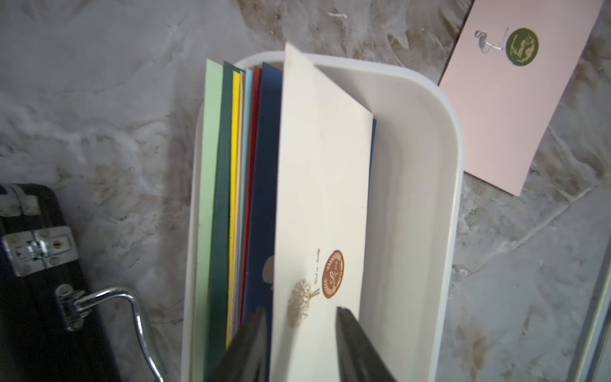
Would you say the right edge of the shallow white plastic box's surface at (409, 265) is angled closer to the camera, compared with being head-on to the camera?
Yes
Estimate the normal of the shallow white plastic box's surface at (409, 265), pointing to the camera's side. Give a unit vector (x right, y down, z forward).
(-0.92, -0.06, -0.38)
